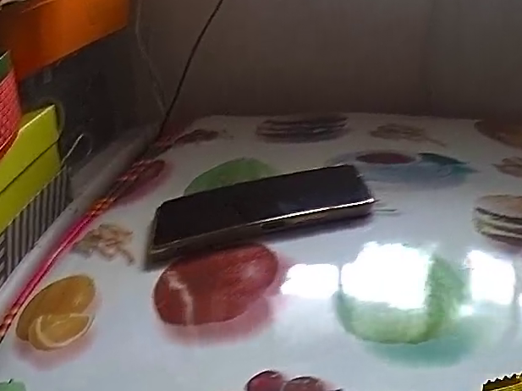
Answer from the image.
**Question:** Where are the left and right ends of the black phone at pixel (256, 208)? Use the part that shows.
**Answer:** (143, 242) and (372, 184)

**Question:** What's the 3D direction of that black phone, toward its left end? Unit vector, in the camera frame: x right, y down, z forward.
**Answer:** x=-0.98, y=0.19, z=-0.06

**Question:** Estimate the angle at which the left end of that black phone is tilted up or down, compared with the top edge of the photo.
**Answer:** Down by 14°

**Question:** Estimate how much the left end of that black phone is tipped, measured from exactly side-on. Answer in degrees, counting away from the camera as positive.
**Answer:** -3

